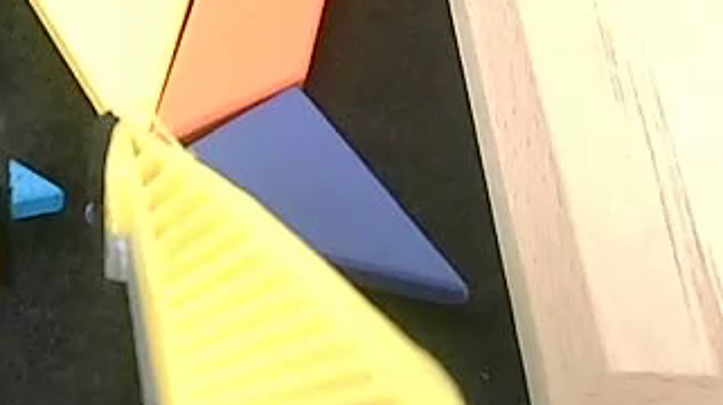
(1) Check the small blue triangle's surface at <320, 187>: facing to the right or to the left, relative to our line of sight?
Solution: Right
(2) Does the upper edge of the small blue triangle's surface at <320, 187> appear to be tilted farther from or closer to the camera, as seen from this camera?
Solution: Farther
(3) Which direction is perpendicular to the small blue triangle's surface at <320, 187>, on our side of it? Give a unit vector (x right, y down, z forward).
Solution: [0.26, -0.39, -0.88]
